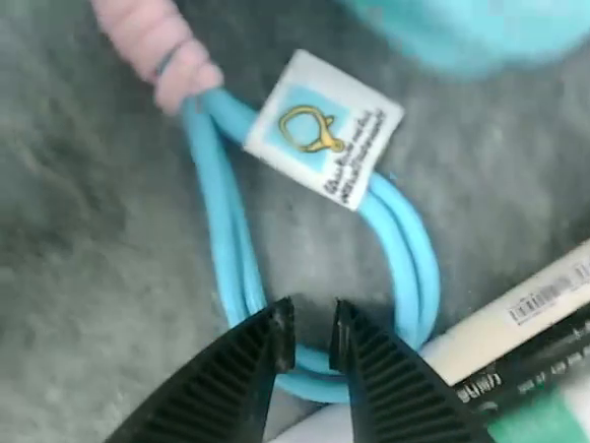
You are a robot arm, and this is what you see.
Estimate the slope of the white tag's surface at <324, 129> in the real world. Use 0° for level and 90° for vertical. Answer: 8 degrees
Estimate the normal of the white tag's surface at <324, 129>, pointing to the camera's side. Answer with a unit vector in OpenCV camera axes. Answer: x=0.02, y=0.03, z=-1.00
